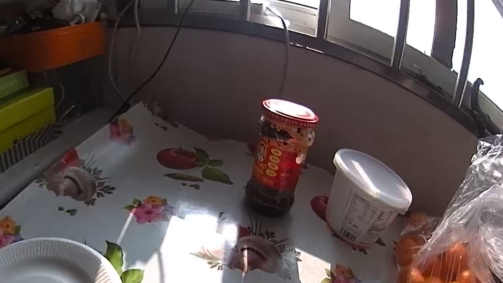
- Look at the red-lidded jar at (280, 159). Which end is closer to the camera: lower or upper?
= the upper end
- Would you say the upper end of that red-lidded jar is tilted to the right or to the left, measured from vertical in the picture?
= to the right
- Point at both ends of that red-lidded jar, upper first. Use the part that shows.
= (292, 102) and (265, 214)
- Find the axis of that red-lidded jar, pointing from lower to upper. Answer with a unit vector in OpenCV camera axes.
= (0.18, -0.90, -0.40)
